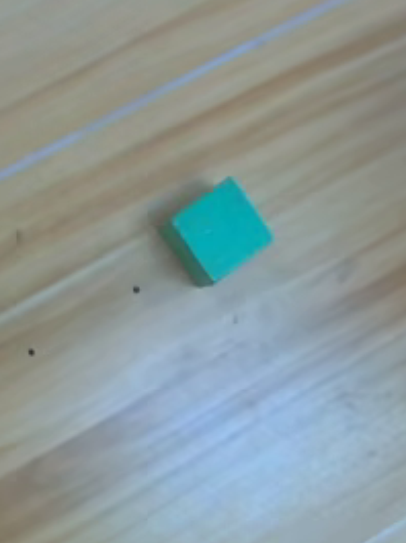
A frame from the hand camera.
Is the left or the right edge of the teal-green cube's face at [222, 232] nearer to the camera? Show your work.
Normal (right, down, forward): (0.20, -0.07, -0.98)
Result: Left
